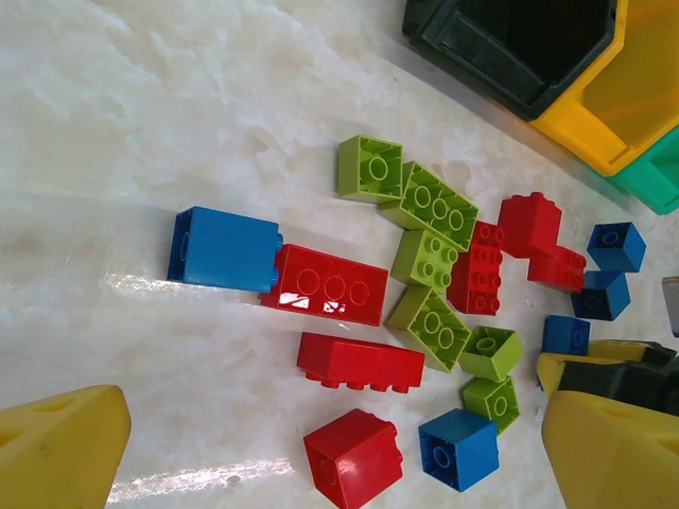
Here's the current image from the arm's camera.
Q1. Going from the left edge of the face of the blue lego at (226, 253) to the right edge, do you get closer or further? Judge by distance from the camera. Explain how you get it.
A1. Normal (right, down, forward): (0.56, -0.05, -0.83)
Result: Further.

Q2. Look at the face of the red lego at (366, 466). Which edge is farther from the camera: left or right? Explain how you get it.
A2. Normal (right, down, forward): (0.56, -0.04, -0.83)
Result: The right edge.

